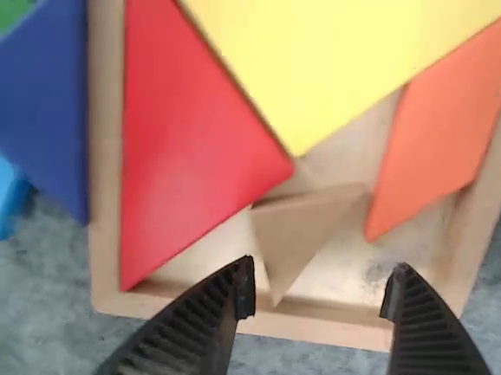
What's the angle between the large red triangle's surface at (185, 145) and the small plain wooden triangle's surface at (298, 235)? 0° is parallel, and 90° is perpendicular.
3°
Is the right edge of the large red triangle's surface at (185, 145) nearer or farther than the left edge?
Nearer
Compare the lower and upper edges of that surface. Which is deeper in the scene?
The lower edge
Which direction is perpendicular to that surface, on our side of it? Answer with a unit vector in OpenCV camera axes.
x=-0.16, y=0.30, z=-0.94
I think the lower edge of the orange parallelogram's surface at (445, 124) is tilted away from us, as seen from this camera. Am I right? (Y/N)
Y
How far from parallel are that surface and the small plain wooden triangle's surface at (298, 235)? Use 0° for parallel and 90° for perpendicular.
4°
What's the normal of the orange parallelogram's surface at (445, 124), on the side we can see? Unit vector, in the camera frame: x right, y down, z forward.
x=-0.17, y=0.29, z=-0.94
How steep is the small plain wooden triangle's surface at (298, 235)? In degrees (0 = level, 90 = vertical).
2°
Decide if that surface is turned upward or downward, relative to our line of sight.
Downward
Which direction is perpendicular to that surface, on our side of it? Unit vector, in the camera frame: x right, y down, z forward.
x=-0.10, y=0.30, z=-0.95
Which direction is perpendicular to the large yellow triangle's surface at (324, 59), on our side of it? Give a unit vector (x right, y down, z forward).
x=-0.16, y=0.30, z=-0.94
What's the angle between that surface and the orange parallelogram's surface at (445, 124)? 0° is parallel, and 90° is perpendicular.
1°
